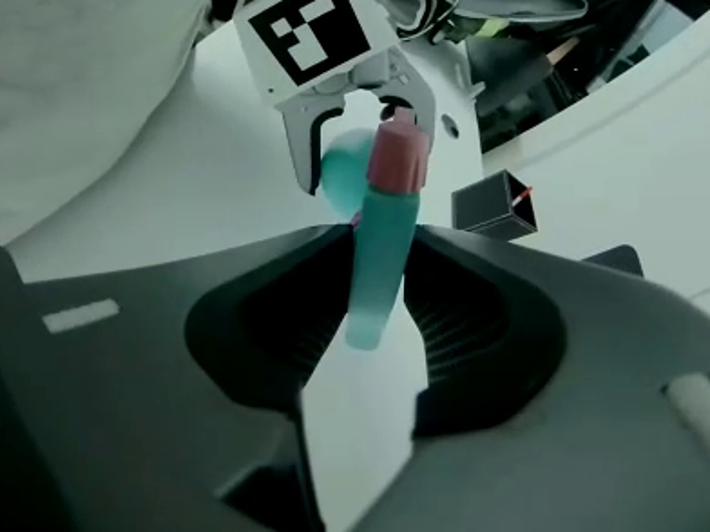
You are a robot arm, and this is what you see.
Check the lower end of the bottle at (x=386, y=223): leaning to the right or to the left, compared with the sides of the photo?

to the left

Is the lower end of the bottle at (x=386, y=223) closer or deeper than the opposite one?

deeper

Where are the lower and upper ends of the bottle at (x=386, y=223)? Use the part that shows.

(x=363, y=349) and (x=405, y=108)

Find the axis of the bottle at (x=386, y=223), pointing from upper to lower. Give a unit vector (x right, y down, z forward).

[-0.09, 0.72, 0.69]

